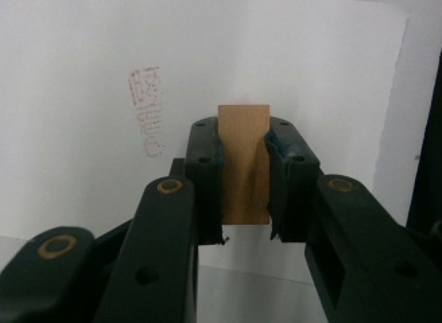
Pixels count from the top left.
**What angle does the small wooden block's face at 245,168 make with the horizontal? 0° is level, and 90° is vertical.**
5 deg

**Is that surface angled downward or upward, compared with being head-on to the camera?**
down

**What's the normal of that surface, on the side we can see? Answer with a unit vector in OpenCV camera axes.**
(-0.04, 0.18, -0.98)

